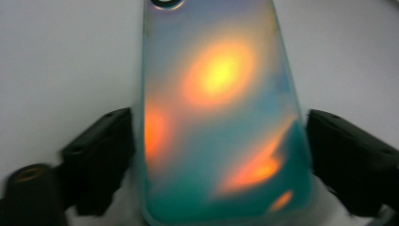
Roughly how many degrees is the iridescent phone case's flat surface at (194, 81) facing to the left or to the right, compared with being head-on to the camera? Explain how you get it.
Normal (right, down, forward): x=0.00, y=-0.35, z=-0.94
Result: 2° to the left
